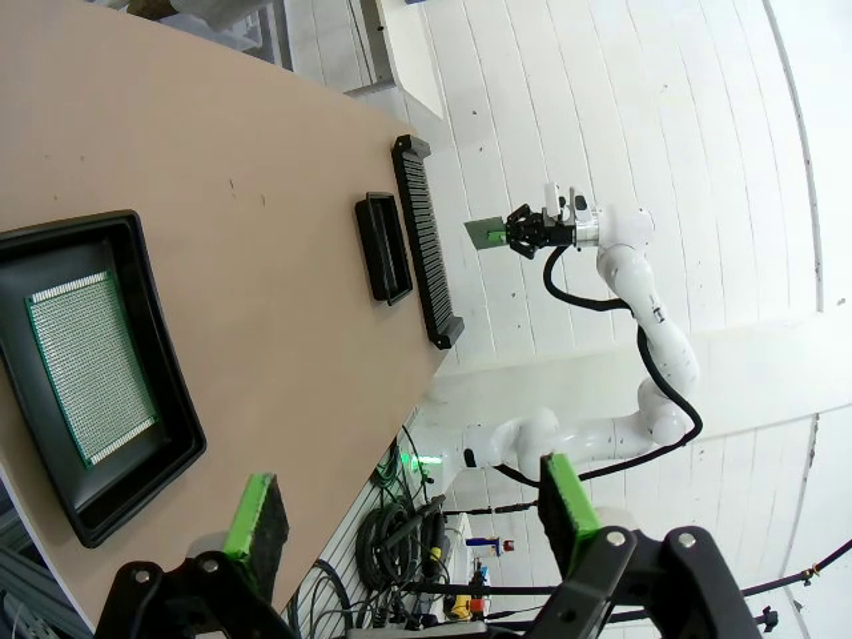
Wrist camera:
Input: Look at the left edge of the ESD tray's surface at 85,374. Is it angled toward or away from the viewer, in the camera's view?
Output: toward
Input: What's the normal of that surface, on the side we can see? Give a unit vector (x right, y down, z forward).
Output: (0.95, -0.13, -0.27)
